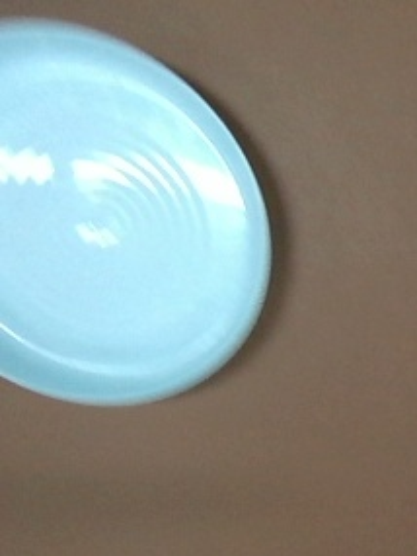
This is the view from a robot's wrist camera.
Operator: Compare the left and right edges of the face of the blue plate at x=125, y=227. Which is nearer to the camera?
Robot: right
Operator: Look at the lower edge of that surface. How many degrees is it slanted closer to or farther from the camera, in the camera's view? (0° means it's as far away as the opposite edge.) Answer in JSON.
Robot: {"direction": "none", "degrees": 0}
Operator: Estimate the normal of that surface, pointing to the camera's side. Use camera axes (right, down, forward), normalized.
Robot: (-0.36, 0.04, -0.93)
